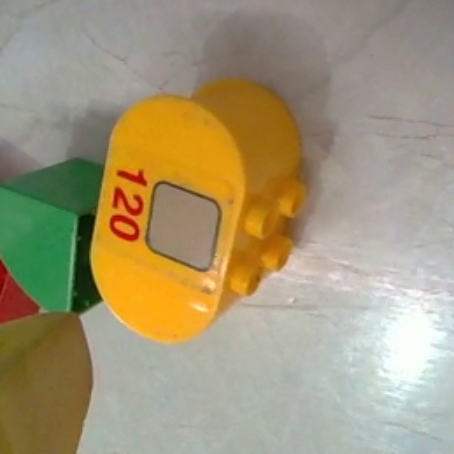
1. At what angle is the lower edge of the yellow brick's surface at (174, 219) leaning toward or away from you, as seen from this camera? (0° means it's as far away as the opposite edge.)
20° away from me.
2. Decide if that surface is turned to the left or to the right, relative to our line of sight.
To the left.
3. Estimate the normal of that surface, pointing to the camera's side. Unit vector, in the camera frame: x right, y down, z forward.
(-0.49, 0.30, -0.82)
